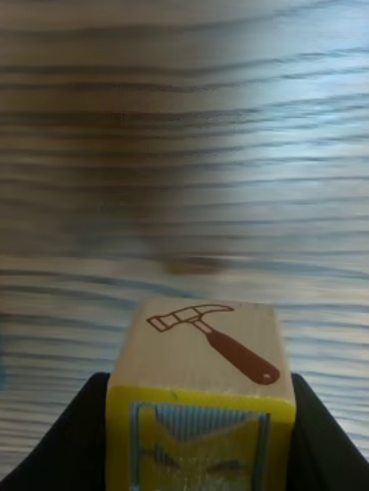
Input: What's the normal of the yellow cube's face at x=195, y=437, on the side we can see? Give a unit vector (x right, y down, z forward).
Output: x=-0.02, y=0.24, z=-0.97
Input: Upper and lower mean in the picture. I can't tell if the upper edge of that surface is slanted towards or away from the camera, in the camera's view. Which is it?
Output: towards
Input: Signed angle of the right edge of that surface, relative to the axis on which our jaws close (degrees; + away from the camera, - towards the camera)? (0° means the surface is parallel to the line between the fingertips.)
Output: -1
